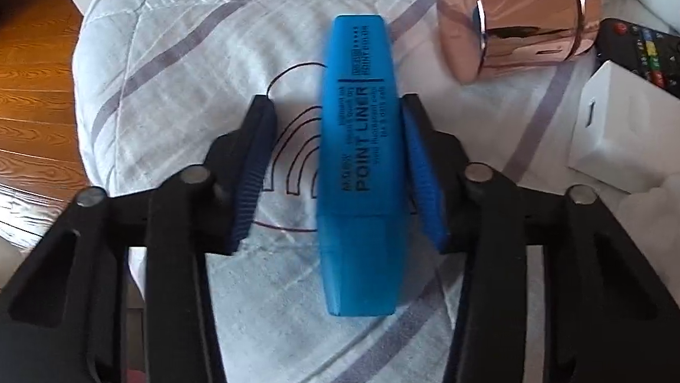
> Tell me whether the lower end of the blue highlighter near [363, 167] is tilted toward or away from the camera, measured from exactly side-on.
Toward the camera.
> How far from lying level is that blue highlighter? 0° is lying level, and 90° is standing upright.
3°.
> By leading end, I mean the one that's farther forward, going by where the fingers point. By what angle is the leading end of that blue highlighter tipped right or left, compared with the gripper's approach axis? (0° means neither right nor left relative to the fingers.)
1° right.
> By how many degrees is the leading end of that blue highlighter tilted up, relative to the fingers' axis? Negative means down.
29
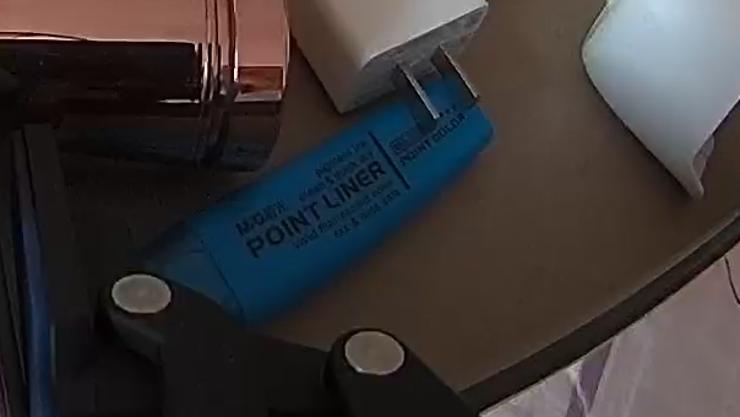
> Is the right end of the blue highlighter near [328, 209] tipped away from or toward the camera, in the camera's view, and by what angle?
32° away from the camera.
